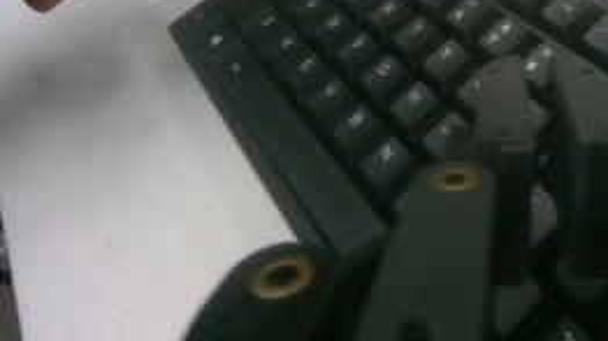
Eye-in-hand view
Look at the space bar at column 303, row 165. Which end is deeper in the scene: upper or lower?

Upper.

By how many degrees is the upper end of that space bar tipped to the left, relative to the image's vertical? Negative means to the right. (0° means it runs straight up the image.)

36

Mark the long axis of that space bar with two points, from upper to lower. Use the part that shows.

column 240, row 78 and column 366, row 250

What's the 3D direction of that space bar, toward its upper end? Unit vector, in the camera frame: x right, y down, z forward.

x=-0.43, y=-0.61, z=0.67

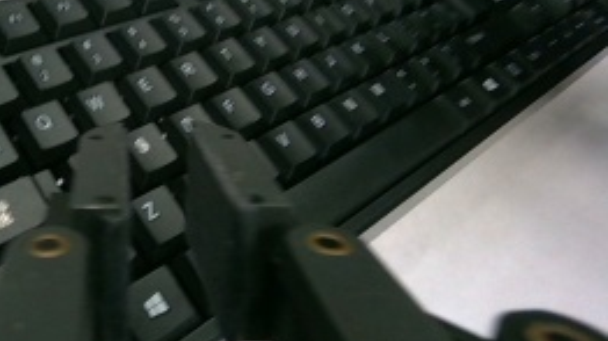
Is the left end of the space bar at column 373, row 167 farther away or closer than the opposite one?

Closer.

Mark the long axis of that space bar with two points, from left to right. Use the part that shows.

column 299, row 218 and column 456, row 109

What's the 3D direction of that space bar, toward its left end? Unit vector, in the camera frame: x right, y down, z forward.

x=-0.59, y=0.39, z=-0.71

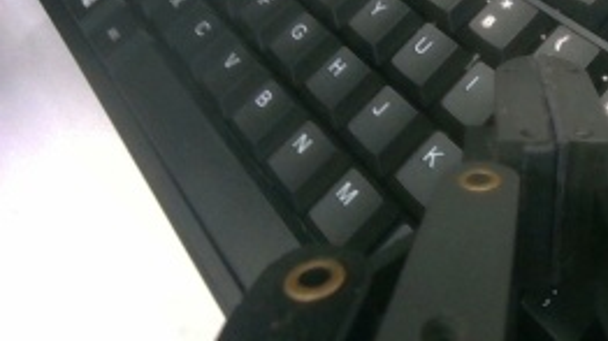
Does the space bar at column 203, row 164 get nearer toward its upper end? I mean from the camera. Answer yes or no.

No.

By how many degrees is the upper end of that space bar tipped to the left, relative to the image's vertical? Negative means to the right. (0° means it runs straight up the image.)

34

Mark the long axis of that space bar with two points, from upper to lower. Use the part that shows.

column 130, row 55 and column 272, row 266

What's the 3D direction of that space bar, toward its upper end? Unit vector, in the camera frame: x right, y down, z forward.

x=-0.51, y=-0.63, z=0.59

